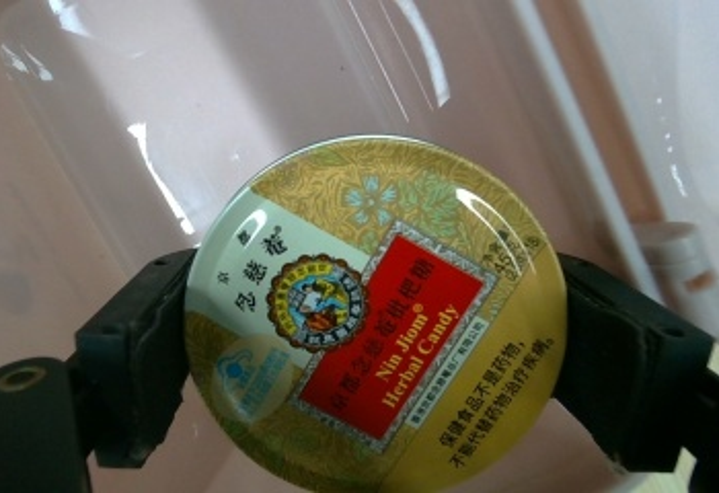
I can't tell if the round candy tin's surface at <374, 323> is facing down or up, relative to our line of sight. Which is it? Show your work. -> Normal (right, down, forward): (0.03, 0.18, -0.98)
Result: Down
